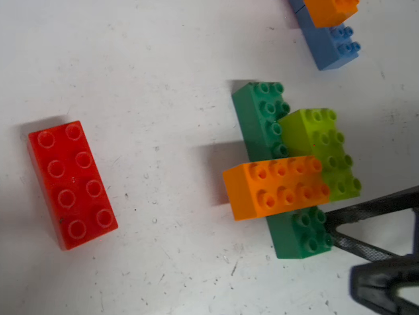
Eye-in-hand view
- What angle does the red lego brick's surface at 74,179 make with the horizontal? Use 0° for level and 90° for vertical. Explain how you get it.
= Normal (right, down, forward): [0.59, -0.29, -0.75]
Up: [0.61, -0.30, -0.73]
Result: 1°.
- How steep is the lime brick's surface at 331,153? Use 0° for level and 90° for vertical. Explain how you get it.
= Normal (right, down, forward): [0.58, -0.29, -0.77]
Up: [0.61, -0.30, -0.73]
Result: 3°.
